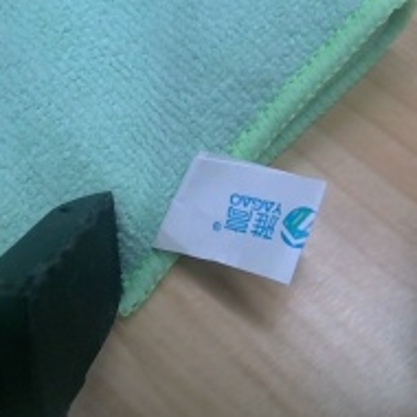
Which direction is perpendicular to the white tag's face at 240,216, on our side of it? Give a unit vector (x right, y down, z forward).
[-0.29, -0.24, -0.93]
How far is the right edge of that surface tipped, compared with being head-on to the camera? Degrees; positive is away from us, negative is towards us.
-14
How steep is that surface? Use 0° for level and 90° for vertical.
14 deg
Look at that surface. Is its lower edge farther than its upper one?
No
